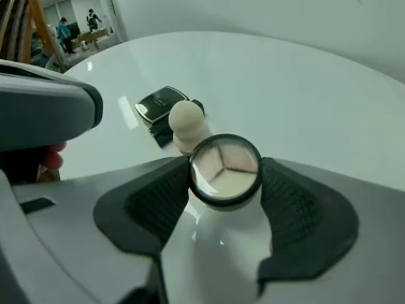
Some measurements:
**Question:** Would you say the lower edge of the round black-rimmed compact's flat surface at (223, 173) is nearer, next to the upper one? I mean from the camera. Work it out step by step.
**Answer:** Normal (right, down, forward): x=-0.17, y=-0.39, z=-0.91
Result: yep

